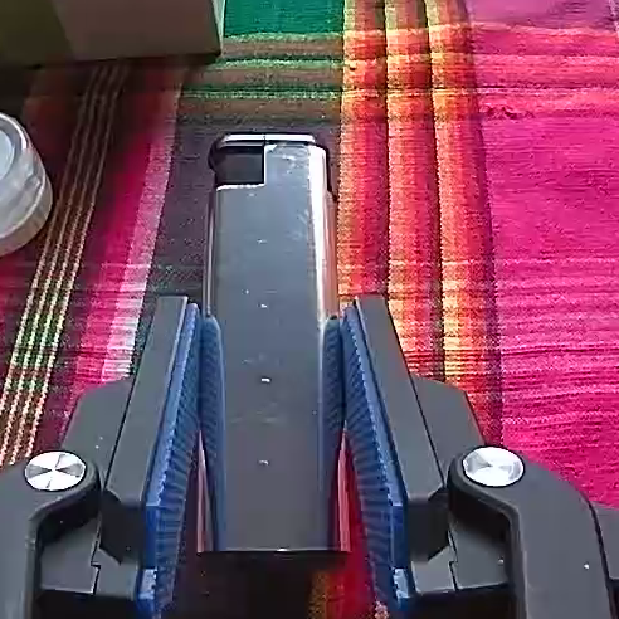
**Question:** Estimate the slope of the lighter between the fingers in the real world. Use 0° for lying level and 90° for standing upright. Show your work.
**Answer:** Ends: upper (270, 134); lower (276, 558)
Axis, lower to upper (right, down, forward): [-0.04, -0.91, 0.40]
Up: [-0.05, -0.45, -0.89]
Result: 3 degrees

